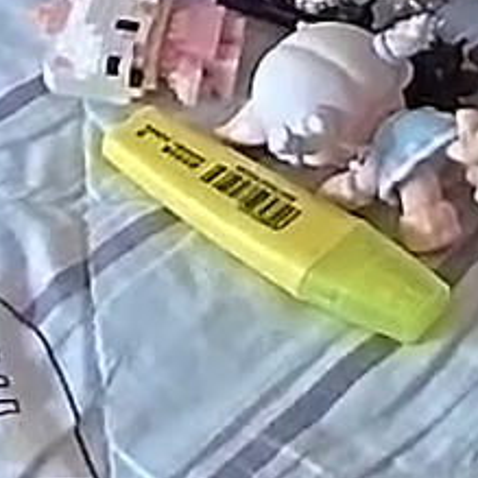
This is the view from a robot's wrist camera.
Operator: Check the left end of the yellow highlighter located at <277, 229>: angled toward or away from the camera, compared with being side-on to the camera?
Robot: away from the camera
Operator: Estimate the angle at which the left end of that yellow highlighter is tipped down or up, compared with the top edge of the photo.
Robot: 32° up
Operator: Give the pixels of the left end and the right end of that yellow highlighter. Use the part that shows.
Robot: <110, 120> and <448, 329>
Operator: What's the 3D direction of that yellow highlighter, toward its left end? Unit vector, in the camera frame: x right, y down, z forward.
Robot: [-0.73, -0.52, 0.44]
